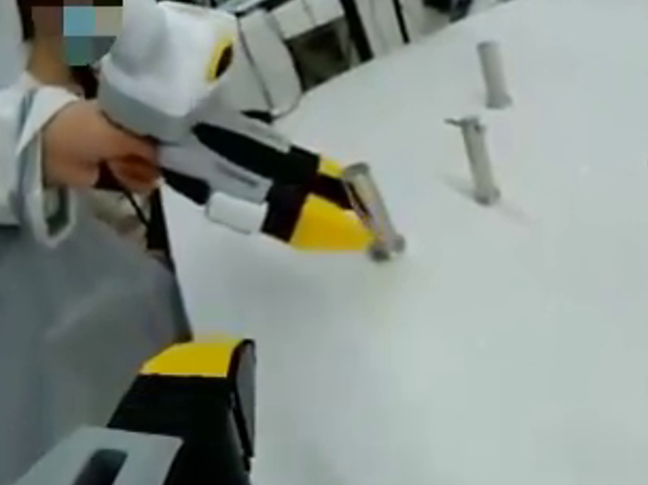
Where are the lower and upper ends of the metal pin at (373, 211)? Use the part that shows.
(394, 256) and (352, 165)
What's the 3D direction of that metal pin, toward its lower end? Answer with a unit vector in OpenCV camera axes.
[0.41, 0.74, 0.53]
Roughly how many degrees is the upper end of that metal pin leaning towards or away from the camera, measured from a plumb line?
1 degree away.
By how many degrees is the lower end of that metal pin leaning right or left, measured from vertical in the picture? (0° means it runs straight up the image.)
25 degrees right.
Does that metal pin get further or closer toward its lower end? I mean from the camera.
Further.
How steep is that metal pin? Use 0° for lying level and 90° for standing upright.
88 degrees.
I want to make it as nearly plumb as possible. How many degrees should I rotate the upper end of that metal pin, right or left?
Turn it 2 degrees right.
